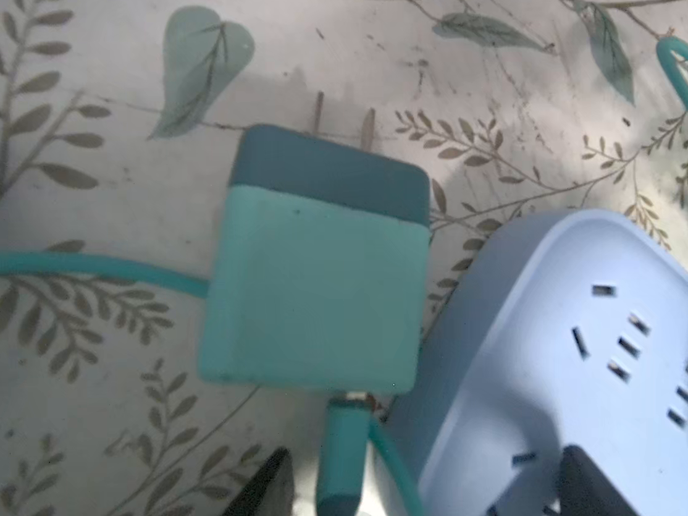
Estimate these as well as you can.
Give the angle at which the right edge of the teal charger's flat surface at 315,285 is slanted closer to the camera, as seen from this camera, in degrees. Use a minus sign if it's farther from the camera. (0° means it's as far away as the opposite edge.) -6
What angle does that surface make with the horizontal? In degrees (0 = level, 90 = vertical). 5°.
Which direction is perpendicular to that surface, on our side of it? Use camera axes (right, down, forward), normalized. x=0.18, y=-0.06, z=-0.98
